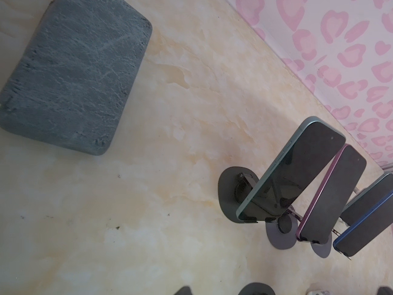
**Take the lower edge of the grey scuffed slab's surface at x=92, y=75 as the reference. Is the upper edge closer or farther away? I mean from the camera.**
farther away

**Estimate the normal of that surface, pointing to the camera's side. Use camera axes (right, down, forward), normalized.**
[0.49, -0.30, -0.82]

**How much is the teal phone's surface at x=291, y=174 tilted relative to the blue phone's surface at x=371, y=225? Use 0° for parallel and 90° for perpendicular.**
21°

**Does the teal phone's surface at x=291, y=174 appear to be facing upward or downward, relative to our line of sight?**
down

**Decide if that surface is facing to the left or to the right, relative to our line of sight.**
right

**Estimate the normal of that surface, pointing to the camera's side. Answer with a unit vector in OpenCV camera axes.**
[0.15, 0.63, -0.76]

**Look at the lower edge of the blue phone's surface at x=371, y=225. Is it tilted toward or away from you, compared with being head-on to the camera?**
away

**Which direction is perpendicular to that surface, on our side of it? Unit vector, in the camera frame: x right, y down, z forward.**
[-0.09, 0.40, -0.91]

